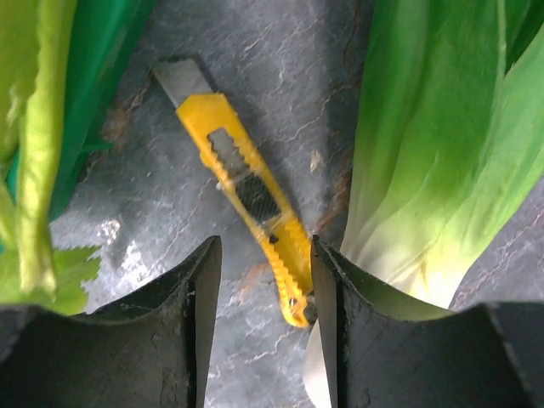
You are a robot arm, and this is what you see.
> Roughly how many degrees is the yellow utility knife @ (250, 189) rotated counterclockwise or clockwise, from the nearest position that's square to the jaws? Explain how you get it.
Ends: upper (172, 54); lower (323, 317)
Axis, lower to upper (right, down, forward): [-0.48, -0.85, -0.23]
Fingers: [-0.02, -0.77, 0.64]
Result: Counterclockwise by 34 degrees.
